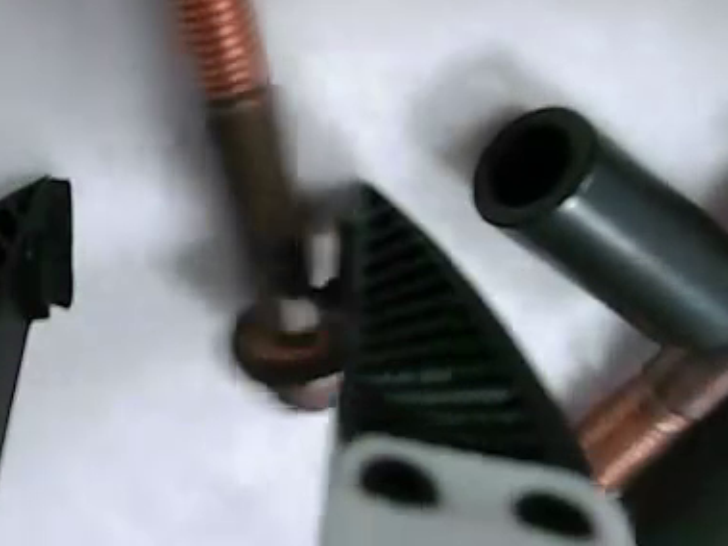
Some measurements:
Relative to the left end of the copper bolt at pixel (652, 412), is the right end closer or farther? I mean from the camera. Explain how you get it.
Ends: right (721, 353); left (584, 468)
Axis, left to right (right, down, forward): (0.57, -0.67, -0.48)
Result: Closer
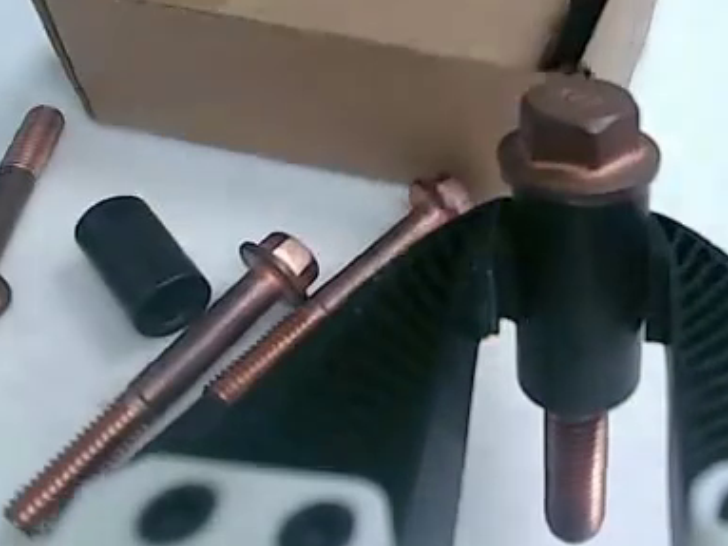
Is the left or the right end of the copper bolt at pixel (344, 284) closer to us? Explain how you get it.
Ends: right (458, 182); left (214, 399)
Axis, left to right (right, down, forward): (0.71, -0.64, 0.30)
Result: The left end
